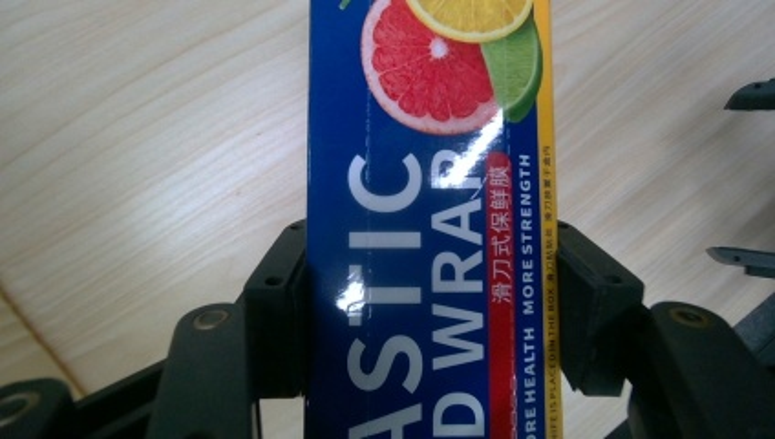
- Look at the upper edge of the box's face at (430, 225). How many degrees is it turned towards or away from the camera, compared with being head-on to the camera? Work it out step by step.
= Normal (right, down, forward): [0.05, -0.07, -1.00]
Result: away by 3°
